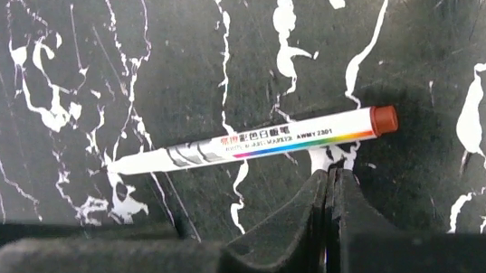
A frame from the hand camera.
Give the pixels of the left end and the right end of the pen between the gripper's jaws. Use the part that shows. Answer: (109, 172) and (397, 115)
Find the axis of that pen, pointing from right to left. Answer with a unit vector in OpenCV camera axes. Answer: [-0.81, 0.17, 0.56]
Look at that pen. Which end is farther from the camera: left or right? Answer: The left end.
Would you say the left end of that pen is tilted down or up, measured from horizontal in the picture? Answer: Down.
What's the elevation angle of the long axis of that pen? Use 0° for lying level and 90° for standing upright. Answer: 2 degrees.
